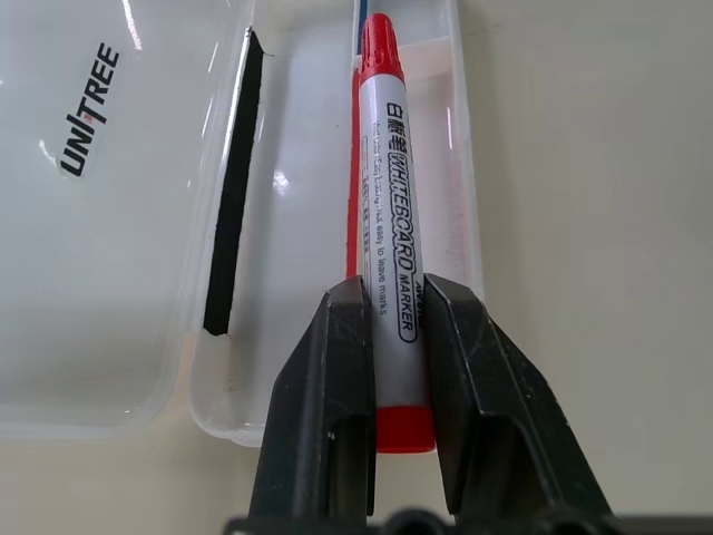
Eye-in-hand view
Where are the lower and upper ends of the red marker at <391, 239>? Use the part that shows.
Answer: <407, 452> and <373, 13>
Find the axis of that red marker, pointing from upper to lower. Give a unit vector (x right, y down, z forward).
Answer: (0.03, 0.87, -0.49)
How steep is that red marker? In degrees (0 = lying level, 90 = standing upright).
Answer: 6 deg
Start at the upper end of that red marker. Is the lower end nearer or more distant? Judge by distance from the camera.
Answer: nearer
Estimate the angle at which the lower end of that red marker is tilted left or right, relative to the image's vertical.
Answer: 4 deg right
